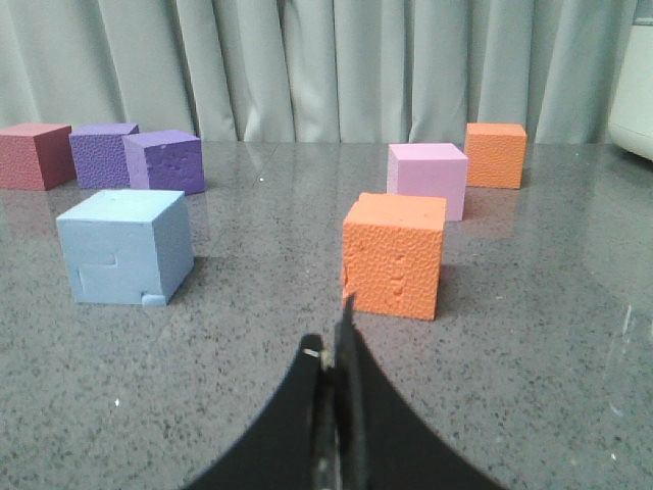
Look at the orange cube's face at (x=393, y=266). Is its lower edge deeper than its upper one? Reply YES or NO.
YES

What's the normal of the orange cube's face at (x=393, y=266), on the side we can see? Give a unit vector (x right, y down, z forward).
(-0.24, 0.38, -0.89)

